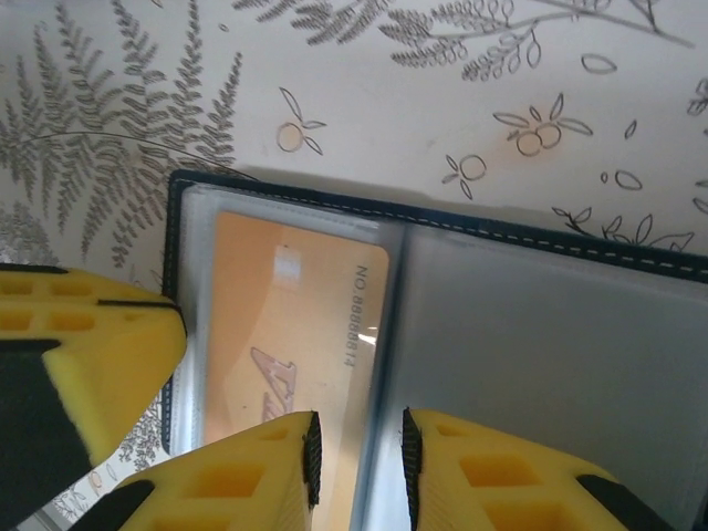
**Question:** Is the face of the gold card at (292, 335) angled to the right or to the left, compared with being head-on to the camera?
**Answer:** left

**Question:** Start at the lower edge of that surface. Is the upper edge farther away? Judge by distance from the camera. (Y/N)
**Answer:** N

